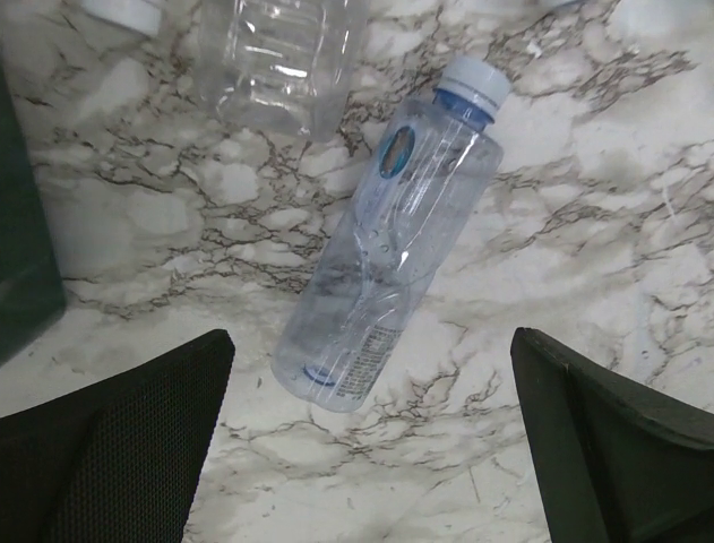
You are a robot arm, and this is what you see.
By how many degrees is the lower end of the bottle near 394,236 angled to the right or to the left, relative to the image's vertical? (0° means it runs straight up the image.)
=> 29° left
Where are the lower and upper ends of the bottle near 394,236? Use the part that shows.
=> 303,399 and 489,65
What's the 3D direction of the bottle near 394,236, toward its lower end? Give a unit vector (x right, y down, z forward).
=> x=-0.48, y=0.87, z=0.12
